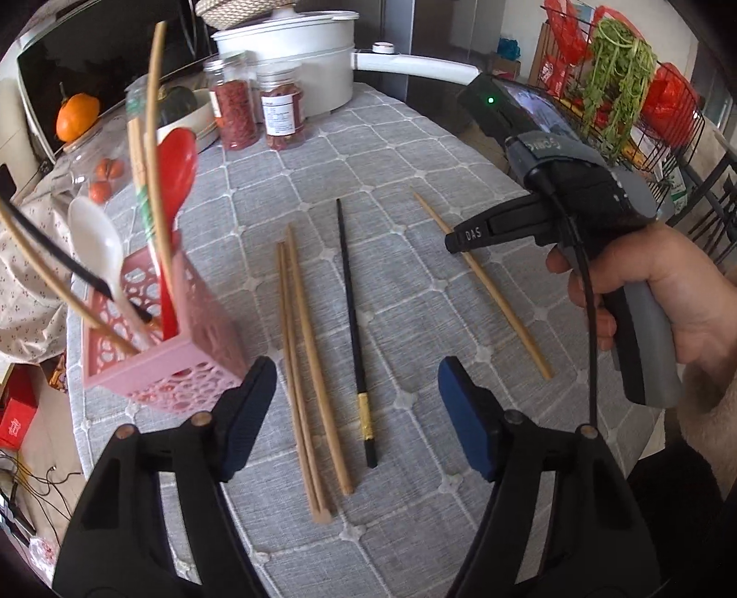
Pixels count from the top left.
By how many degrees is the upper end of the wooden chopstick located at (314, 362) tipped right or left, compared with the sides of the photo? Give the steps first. Ends: upper (288, 225); lower (348, 495)
Result: Left by 13 degrees.
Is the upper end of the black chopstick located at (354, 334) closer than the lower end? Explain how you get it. Ends: upper (338, 198); lower (372, 468)
Axis, lower to upper (right, down, forward): [-0.14, -0.85, 0.51]
Result: Nope.
